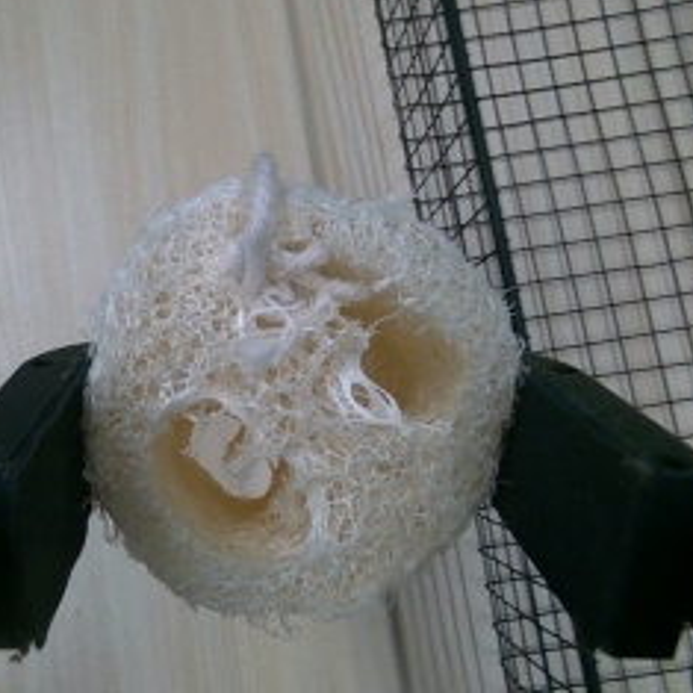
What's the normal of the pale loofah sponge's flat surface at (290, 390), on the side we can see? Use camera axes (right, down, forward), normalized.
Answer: x=0.20, y=0.13, z=-0.97
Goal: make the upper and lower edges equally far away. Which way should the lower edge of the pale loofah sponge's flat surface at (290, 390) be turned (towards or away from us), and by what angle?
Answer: Turn it 11° towards us.
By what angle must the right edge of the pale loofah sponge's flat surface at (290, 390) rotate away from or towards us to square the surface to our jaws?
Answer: Turn it 1° towards us.
